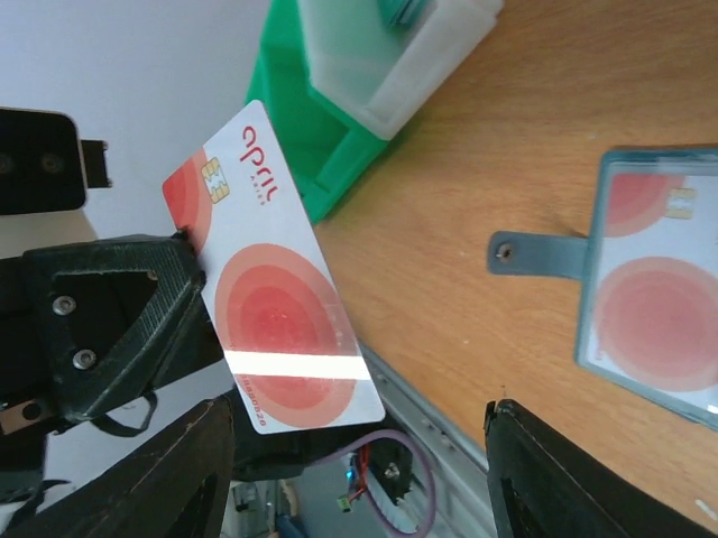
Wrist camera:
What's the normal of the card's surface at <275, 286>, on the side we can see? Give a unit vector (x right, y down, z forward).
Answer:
(-0.58, 0.24, -0.78)
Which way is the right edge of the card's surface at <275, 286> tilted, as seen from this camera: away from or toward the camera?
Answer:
Toward
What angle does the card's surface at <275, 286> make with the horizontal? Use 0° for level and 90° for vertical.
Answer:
30 degrees
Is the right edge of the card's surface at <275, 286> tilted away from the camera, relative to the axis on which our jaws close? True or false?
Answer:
False
